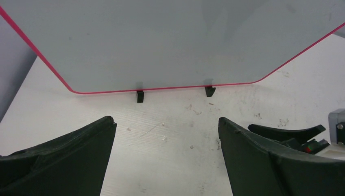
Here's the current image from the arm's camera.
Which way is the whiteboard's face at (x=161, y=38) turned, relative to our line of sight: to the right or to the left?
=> right
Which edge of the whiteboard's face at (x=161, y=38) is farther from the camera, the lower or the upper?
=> lower
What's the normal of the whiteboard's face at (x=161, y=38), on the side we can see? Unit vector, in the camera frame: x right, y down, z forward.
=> [0.13, 0.93, -0.34]
